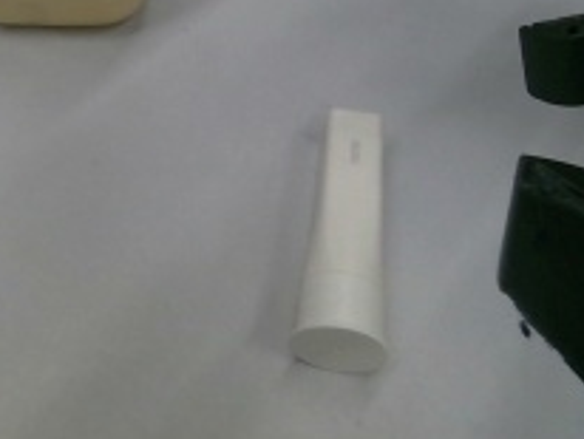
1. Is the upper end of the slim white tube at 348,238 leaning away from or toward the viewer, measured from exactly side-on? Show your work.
Ends: upper 361,110; lower 335,370
Axis, lower to upper (right, down, forward): (0.15, -0.78, 0.60)
Result: Away from the viewer
